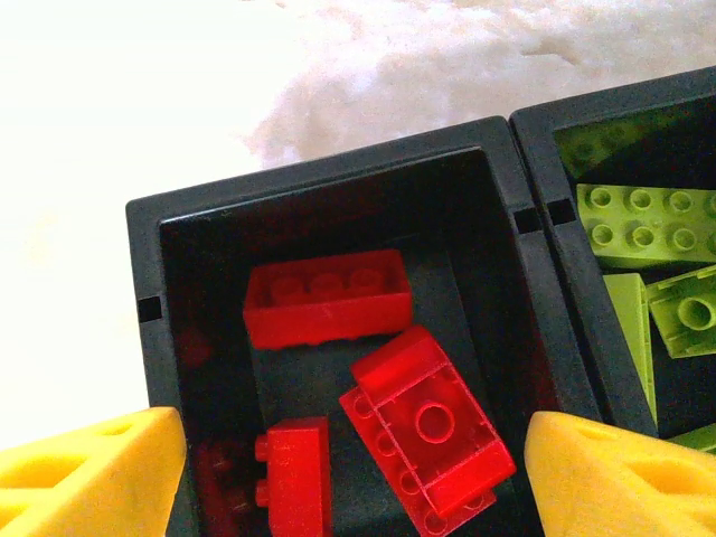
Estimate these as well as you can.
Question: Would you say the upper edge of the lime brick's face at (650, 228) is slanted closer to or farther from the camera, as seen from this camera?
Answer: farther

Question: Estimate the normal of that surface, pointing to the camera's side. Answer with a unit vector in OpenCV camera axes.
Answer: [-0.03, -0.19, -0.98]

